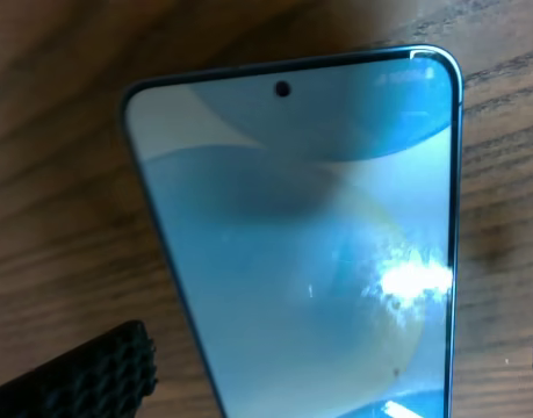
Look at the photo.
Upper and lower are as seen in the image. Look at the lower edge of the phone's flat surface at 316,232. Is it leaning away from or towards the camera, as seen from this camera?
away

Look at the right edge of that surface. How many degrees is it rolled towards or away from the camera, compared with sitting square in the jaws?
0°

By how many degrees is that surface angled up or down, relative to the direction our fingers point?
2° up

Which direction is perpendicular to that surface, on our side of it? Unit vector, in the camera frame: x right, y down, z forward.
[-0.16, 0.41, -0.90]

